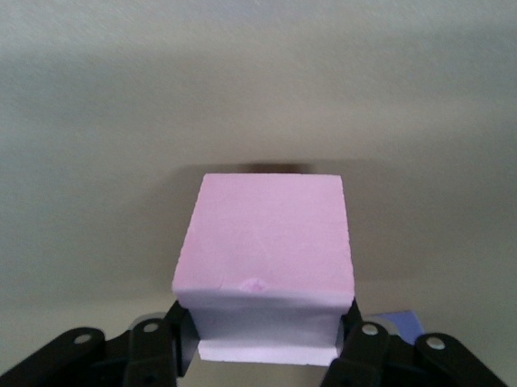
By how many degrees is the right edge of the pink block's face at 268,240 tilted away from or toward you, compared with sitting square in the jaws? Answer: 2 degrees away
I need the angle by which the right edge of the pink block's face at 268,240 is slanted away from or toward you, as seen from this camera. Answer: 3 degrees toward
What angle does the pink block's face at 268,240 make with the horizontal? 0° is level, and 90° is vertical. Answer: 66 degrees
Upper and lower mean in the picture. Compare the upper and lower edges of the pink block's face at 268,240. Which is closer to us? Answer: lower
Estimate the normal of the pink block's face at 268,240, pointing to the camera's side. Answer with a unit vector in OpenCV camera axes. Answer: [-0.06, -0.66, -0.75]
